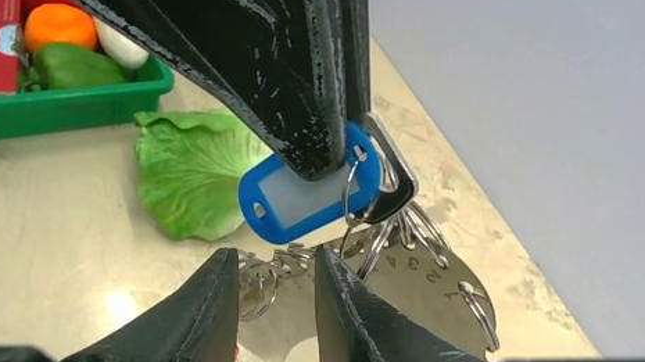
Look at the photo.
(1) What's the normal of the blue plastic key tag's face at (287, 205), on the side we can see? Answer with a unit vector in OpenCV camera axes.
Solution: (-0.52, 0.25, -0.81)
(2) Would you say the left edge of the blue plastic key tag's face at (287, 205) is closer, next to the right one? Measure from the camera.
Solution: no
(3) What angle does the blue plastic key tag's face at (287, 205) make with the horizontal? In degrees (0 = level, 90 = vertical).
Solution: 74°
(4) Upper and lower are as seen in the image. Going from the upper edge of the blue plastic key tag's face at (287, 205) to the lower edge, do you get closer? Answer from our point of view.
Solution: no
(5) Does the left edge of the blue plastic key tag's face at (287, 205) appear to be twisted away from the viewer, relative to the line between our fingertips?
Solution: yes
